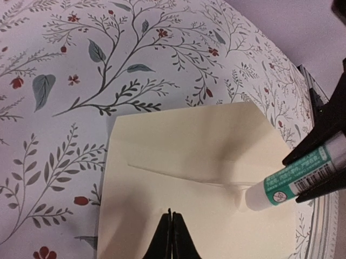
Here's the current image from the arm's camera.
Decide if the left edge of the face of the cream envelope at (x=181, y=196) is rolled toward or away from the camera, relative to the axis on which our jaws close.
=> Toward.
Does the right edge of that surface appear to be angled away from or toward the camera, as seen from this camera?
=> Away.
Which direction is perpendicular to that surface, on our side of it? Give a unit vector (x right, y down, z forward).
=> [0.43, -0.38, -0.82]
